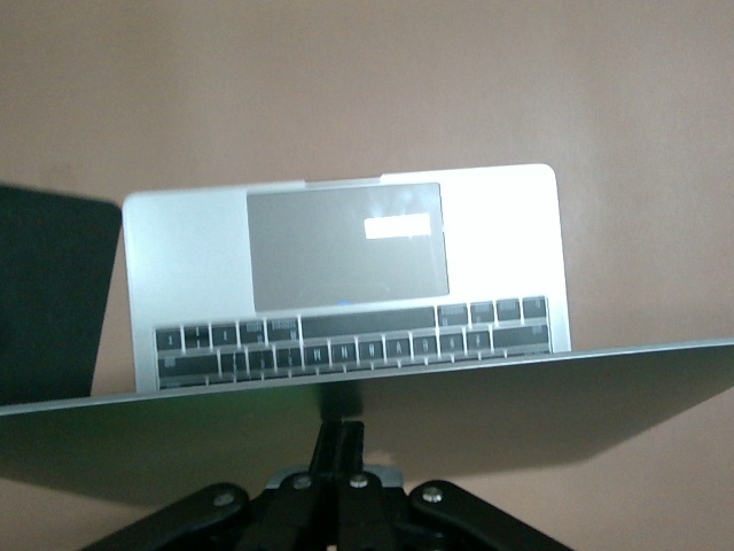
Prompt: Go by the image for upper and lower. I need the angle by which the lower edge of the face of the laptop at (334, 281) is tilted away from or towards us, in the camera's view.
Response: towards by 3°

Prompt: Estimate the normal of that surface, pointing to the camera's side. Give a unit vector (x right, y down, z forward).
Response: (0.04, -0.06, -1.00)

